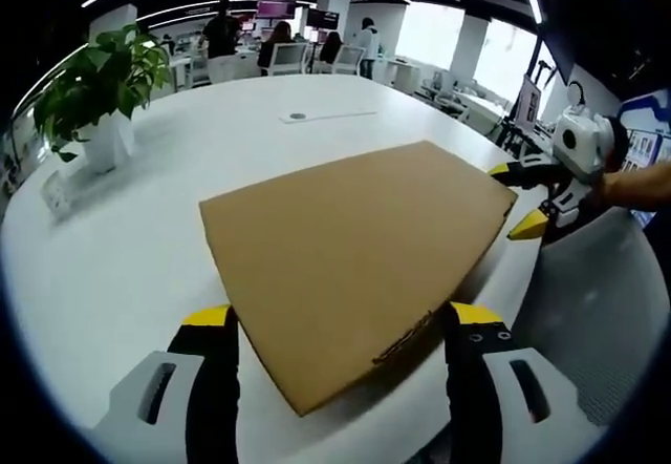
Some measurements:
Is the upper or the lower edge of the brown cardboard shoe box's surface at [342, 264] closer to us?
the lower edge
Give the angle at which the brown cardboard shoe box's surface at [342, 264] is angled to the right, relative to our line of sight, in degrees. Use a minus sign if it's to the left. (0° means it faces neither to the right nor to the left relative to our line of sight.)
8
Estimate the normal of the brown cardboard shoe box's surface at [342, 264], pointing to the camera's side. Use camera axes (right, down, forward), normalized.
(0.09, -0.68, -0.73)
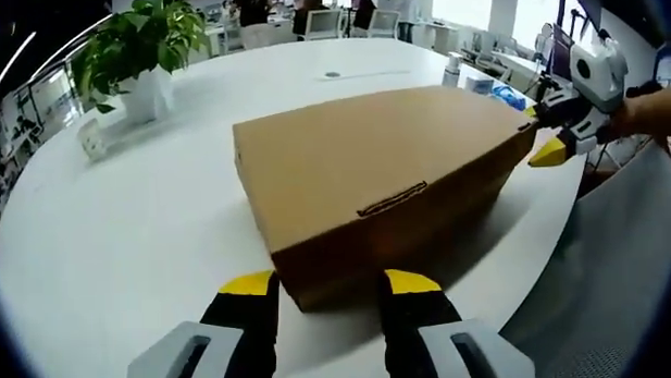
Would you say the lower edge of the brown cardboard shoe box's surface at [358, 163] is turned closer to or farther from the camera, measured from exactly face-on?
closer to the camera
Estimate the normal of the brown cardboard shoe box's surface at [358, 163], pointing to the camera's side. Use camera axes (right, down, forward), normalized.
(-0.03, -0.76, -0.65)
